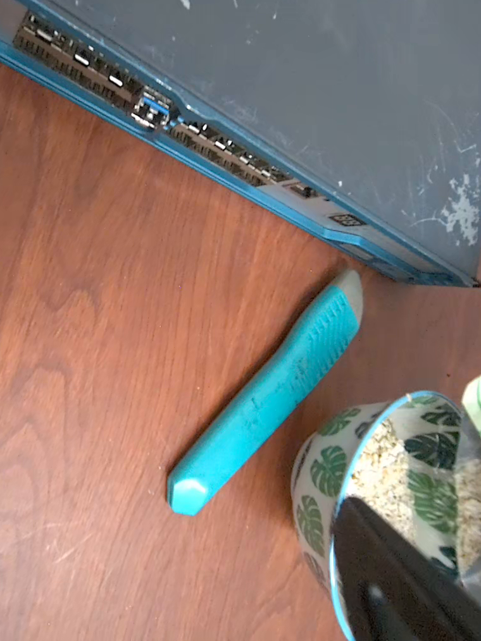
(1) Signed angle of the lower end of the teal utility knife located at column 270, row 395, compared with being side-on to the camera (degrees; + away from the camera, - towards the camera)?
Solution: -23
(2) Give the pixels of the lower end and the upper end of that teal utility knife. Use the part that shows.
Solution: column 171, row 508 and column 369, row 283
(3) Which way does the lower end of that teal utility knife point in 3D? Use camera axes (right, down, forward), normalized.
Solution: x=-0.65, y=0.63, z=-0.42
